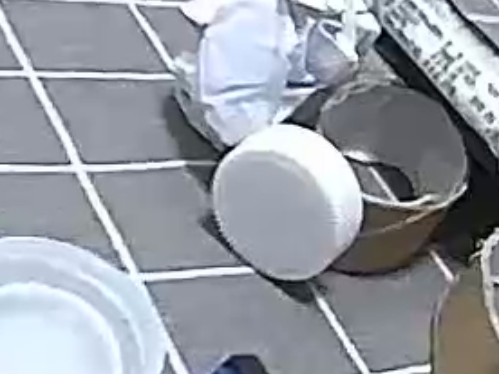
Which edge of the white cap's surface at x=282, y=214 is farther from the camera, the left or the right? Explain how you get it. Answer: Normal (right, down, forward): [-0.45, 0.37, -0.81]
Result: left
